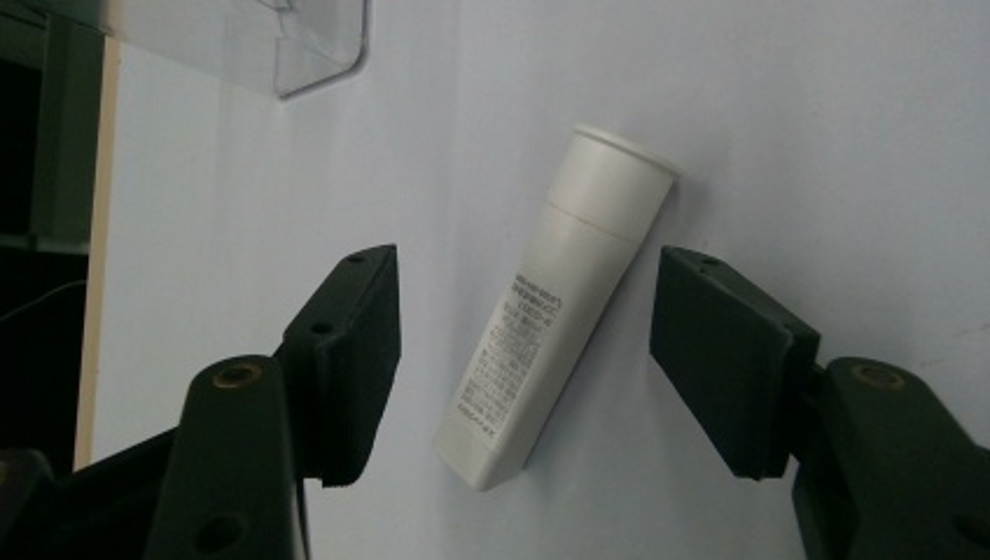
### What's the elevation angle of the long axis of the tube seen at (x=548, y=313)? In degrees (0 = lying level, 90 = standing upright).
2°

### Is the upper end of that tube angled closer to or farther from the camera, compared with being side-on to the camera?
Closer

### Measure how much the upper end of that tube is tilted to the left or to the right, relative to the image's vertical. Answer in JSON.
{"direction": "right", "degrees": 29}

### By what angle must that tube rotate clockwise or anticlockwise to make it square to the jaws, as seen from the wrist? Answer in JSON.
{"turn": "anticlockwise", "degrees": 26}

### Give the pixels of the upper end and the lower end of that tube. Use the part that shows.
(x=640, y=148) and (x=456, y=478)

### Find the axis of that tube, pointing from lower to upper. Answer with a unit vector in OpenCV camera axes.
(0.44, -0.86, -0.27)

